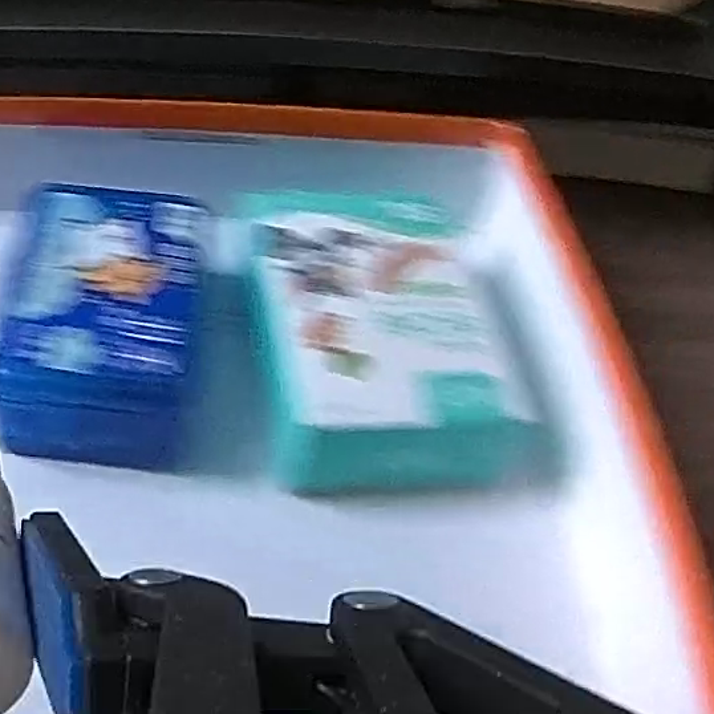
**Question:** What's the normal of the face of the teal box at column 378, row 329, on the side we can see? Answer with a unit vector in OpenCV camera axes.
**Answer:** [0.22, -0.67, -0.71]

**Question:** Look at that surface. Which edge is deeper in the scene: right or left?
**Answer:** Right

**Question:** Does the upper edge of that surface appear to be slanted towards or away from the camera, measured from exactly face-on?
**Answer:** Away

